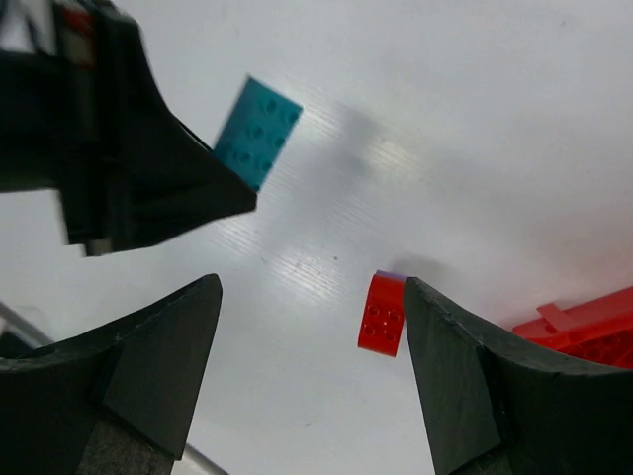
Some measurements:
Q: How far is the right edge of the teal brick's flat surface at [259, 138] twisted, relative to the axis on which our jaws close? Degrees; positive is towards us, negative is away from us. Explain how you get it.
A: Normal (right, down, forward): (0.26, 0.31, -0.91)
Line between the fingertips: (1.00, 0.00, -0.03)
Result: -17
